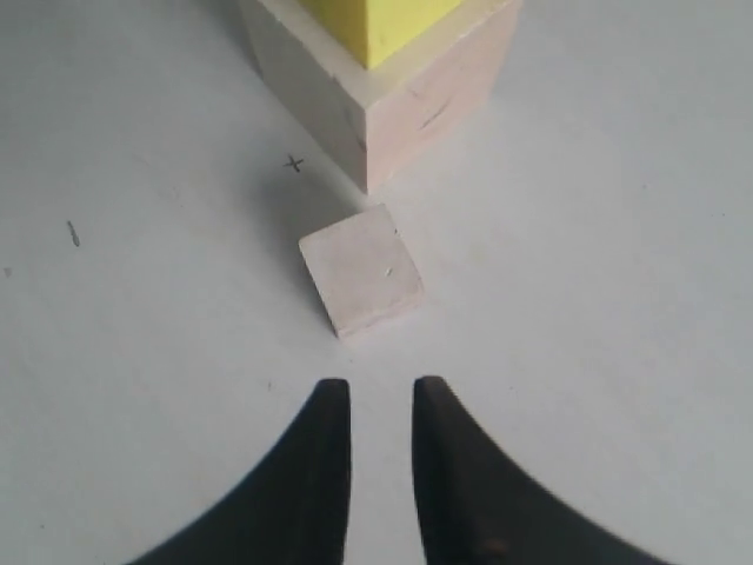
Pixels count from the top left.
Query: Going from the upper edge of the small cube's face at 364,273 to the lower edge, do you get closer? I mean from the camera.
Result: Yes.
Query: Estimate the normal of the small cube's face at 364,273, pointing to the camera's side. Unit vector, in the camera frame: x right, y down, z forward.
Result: [0.00, -0.24, -0.97]
